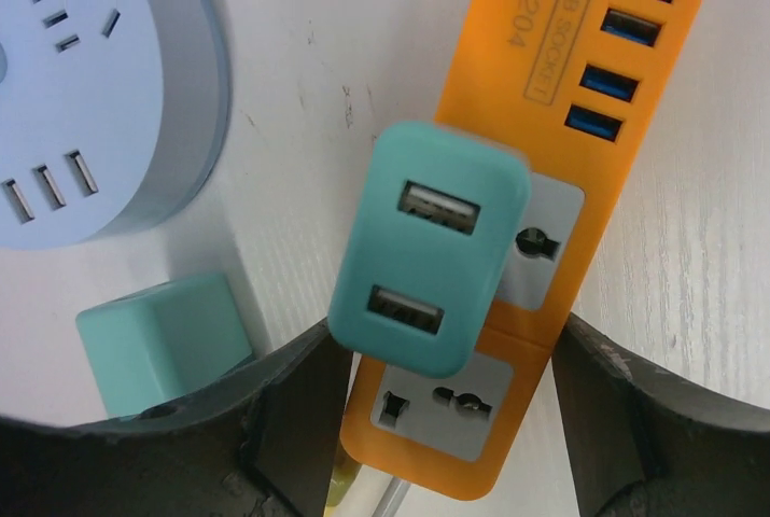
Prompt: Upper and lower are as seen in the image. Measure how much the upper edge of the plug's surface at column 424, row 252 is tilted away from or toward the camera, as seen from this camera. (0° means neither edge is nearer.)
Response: 11° toward the camera

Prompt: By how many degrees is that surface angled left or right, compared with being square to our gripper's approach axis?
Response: 7° left

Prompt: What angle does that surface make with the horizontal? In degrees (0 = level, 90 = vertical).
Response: 3°

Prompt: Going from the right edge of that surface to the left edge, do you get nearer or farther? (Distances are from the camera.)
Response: farther

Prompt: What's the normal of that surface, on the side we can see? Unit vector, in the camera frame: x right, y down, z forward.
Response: x=-0.24, y=0.20, z=-0.95

